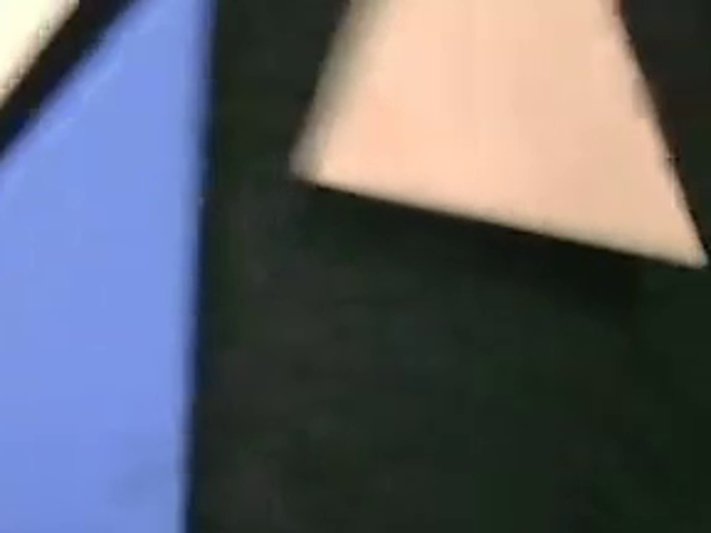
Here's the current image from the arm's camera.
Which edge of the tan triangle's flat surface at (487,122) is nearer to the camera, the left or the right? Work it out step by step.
Normal (right, down, forward): (0.35, 0.13, -0.93)
Result: Left.

